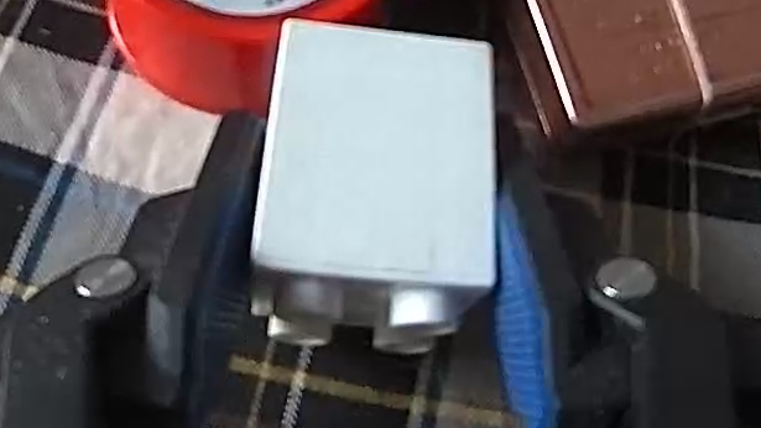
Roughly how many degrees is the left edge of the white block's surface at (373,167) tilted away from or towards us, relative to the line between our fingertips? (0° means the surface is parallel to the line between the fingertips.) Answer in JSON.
{"direction": "towards", "degrees": 4}
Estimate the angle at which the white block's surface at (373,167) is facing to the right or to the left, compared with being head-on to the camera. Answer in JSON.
{"direction": "right", "degrees": 5}
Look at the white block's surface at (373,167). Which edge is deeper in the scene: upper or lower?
The upper edge.
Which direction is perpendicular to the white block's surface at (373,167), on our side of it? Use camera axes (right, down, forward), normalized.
x=0.10, y=-0.32, z=-0.94
